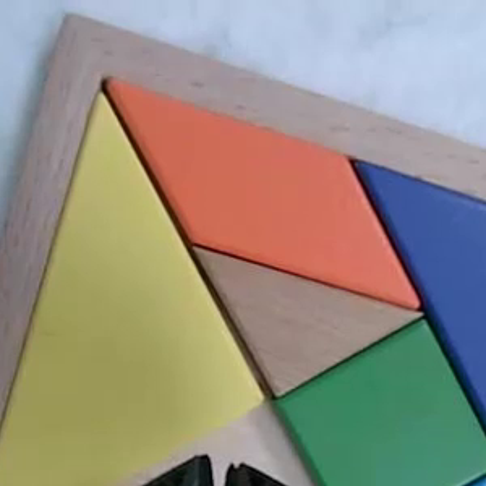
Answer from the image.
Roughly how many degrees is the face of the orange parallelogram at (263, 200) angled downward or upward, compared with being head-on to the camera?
Up by 12 degrees
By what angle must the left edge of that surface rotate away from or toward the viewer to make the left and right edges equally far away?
Turn it away from the viewer by 3 degrees
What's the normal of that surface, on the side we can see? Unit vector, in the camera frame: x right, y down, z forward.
(0.03, -0.15, -0.99)
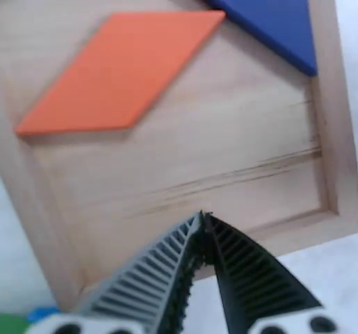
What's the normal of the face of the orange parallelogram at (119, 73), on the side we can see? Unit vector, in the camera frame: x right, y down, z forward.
(-0.01, 0.19, -0.98)
